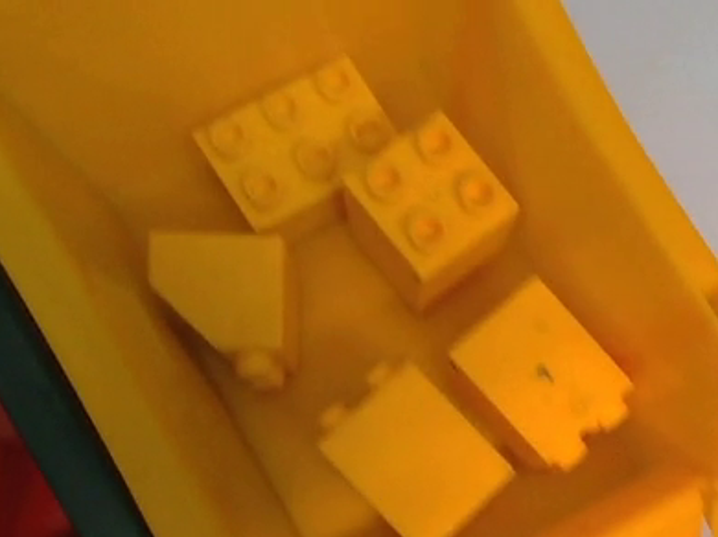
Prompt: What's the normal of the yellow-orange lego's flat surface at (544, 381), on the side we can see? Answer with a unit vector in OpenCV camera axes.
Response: x=-0.06, y=-0.29, z=-0.95

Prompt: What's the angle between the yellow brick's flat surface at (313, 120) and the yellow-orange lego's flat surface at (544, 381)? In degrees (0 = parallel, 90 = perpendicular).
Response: 4°.

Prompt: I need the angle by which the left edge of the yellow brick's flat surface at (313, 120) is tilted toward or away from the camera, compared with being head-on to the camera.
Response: 5° away.

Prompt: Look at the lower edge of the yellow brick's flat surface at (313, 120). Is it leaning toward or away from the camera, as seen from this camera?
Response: Toward.

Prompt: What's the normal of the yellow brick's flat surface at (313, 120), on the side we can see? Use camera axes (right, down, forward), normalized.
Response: x=-0.03, y=-0.24, z=-0.97

